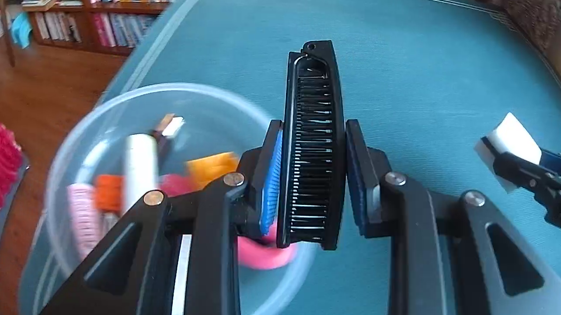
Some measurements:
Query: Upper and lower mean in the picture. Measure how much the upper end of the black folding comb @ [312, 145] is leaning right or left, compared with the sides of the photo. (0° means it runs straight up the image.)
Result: 1° right
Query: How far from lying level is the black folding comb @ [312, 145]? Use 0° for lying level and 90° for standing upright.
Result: 15°
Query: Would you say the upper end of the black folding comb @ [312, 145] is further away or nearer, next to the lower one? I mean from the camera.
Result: further away
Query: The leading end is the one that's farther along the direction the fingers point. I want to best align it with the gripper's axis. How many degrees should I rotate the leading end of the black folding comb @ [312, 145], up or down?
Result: turn it 40° down
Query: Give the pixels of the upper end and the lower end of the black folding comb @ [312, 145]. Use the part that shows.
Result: [314, 39] and [310, 249]
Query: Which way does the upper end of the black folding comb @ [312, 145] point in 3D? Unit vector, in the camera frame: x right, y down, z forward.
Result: x=0.07, y=-0.97, z=0.24
